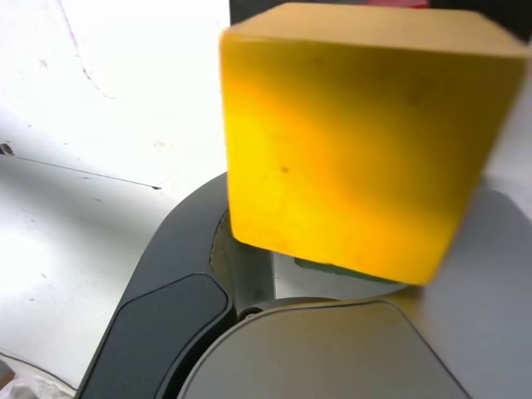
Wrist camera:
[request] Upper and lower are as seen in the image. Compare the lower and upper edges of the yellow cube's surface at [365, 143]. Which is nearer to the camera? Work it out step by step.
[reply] Normal (right, down, forward): (-0.30, 0.56, -0.77)
Result: The upper edge
